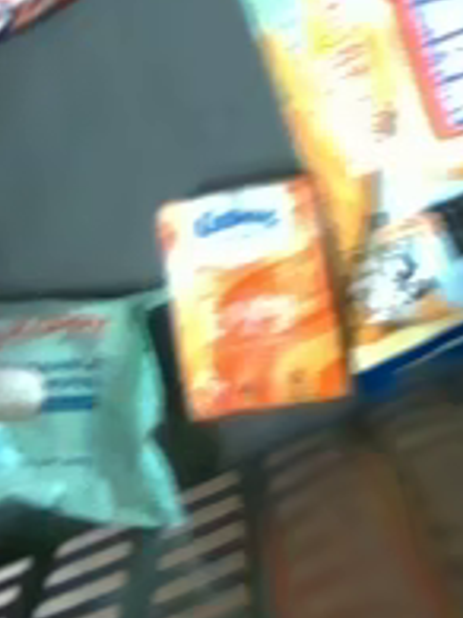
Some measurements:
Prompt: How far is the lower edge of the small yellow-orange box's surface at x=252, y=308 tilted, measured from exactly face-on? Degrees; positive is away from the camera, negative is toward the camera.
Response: 1

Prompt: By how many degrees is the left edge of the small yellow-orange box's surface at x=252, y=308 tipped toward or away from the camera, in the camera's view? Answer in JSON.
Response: {"direction": "toward", "degrees": 5}

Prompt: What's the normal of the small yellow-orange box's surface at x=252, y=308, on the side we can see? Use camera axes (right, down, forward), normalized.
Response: (0.08, 0.02, -1.00)

